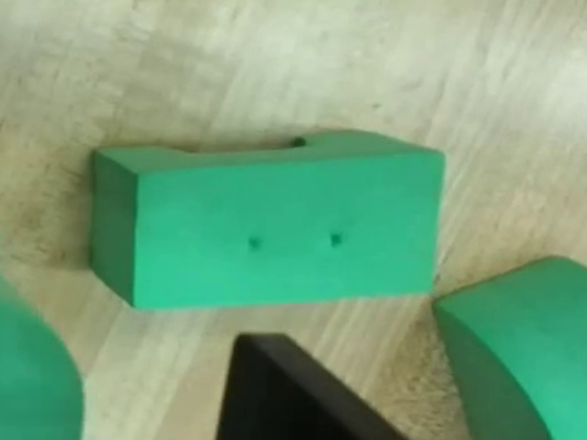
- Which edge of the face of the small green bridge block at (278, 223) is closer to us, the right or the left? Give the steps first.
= Normal (right, down, forward): [0.41, 0.20, -0.89]
Result: Left
